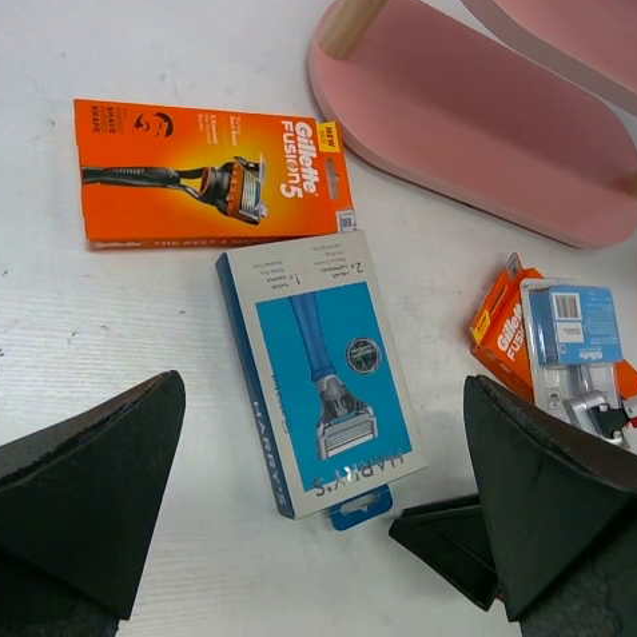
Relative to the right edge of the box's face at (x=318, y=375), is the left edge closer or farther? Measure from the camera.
closer

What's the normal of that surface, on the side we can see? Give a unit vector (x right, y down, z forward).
[0.37, -0.19, -0.91]

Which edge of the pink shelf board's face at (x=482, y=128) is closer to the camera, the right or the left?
the left edge

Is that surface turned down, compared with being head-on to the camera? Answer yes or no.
no

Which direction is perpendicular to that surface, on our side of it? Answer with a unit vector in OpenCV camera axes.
[0.36, -0.18, -0.92]

